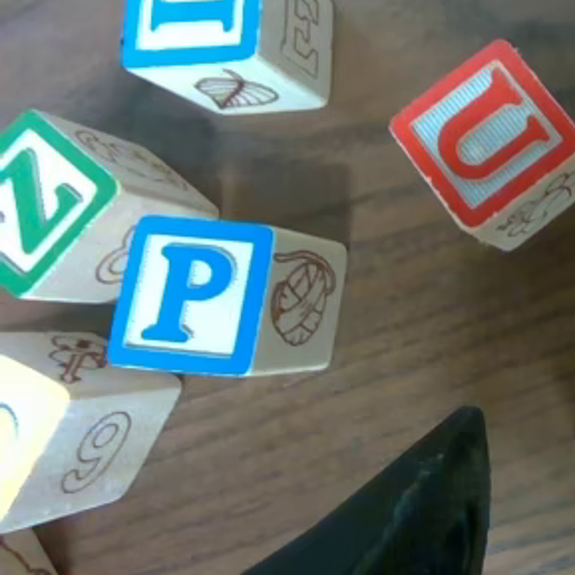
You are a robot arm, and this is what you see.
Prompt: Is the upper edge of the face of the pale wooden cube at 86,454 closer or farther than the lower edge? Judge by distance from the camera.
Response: closer

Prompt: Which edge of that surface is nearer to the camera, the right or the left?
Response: left

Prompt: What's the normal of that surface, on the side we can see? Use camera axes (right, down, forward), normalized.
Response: [0.73, 0.44, -0.53]

